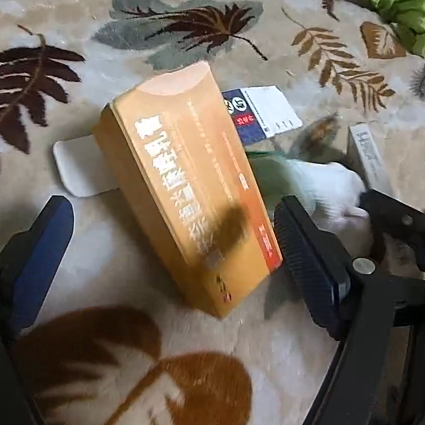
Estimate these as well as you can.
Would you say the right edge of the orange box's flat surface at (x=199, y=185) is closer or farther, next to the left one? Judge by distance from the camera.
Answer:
farther
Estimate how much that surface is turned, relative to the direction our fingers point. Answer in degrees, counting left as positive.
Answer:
-26
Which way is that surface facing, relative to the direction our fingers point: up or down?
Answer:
up
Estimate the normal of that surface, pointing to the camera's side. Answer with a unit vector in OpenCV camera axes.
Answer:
x=0.52, y=0.10, z=-0.85
